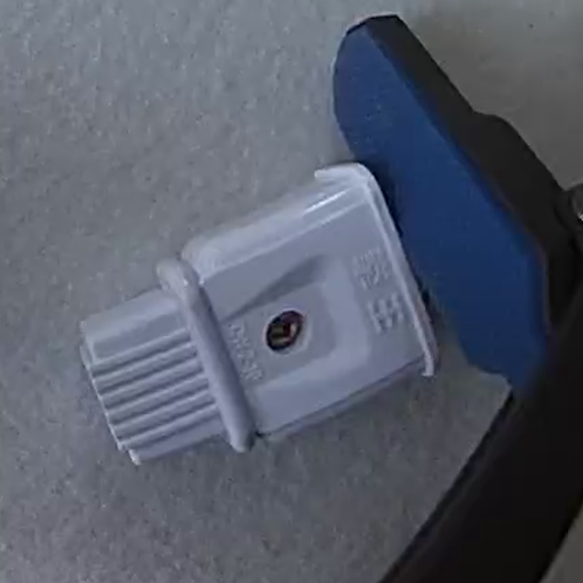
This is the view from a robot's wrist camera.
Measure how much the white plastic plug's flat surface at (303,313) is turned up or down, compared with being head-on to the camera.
down by 9°
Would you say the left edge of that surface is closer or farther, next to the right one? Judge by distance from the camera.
closer
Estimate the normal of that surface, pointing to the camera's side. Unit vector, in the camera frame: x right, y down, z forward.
[0.23, 0.13, -0.96]
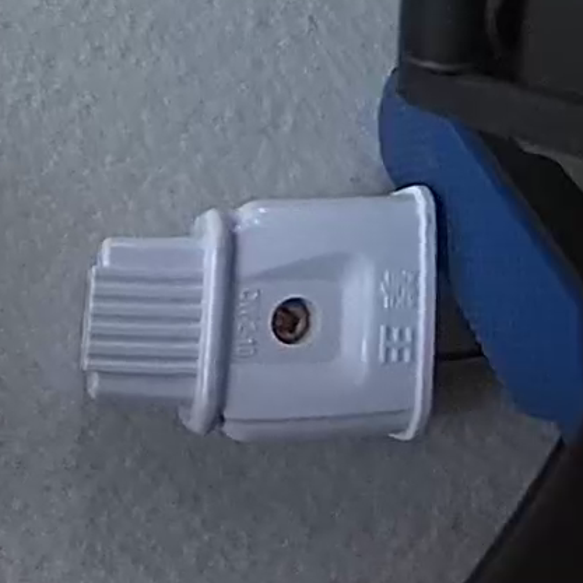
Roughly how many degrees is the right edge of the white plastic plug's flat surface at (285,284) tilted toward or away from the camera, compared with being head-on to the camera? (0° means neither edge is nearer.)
away from the camera by 5°
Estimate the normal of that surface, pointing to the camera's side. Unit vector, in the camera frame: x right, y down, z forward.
[0.10, -0.05, -0.99]
